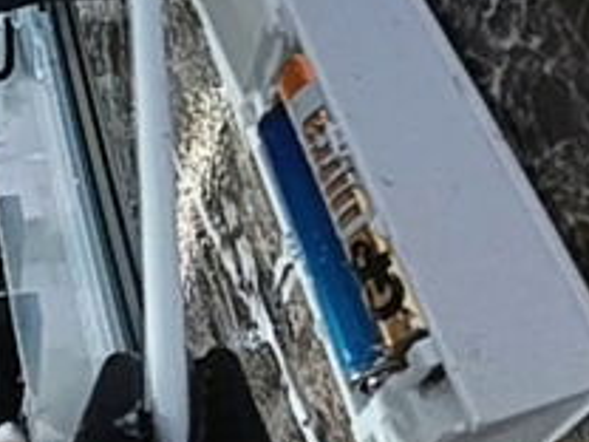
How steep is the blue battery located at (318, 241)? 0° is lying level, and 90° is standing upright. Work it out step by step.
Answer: Ends: upper (269, 108); lower (367, 373)
Axis, lower to upper (right, down, forward): (-0.29, -0.81, 0.51)
Up: (-0.92, 0.15, -0.36)
Result: 2 degrees.
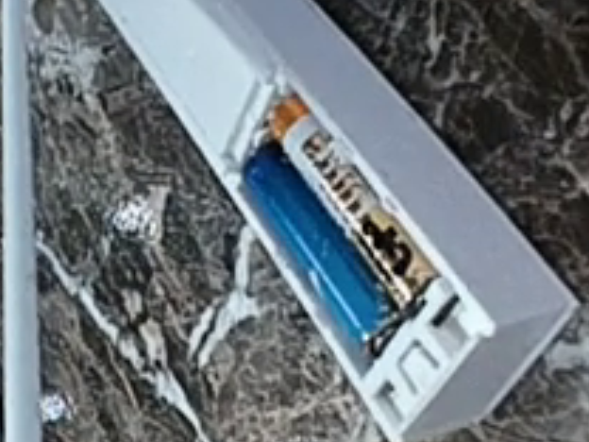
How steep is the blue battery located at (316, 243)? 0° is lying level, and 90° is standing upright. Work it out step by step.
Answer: Ends: upper (252, 155); lower (379, 332)
Axis, lower to upper (right, down, forward): (-0.50, -0.68, 0.54)
Up: (-0.78, 0.10, -0.62)
Result: 1 degree.
